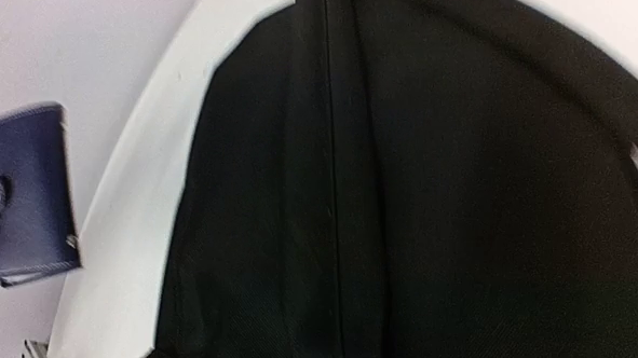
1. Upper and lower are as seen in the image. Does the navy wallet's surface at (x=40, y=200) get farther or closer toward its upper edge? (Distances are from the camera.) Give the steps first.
Normal (right, down, forward): [0.36, -0.21, -0.91]
Result: Farther
